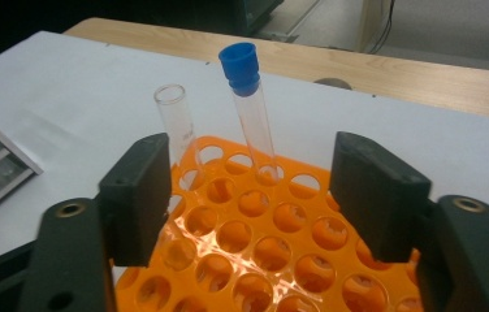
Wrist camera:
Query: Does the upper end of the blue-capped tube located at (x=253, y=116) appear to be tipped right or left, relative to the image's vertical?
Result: Left.
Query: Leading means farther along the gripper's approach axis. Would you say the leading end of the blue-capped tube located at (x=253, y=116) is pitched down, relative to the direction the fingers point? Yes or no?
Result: Yes.
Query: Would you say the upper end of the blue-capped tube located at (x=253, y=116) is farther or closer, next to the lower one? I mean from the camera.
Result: Closer.
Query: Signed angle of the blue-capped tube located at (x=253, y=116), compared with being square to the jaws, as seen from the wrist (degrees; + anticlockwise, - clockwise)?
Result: 17
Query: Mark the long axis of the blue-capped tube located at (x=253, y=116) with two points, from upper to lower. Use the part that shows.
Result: (x=235, y=44) and (x=270, y=185)
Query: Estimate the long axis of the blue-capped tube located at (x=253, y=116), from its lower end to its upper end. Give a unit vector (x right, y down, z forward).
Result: [-0.21, -0.65, -0.73]
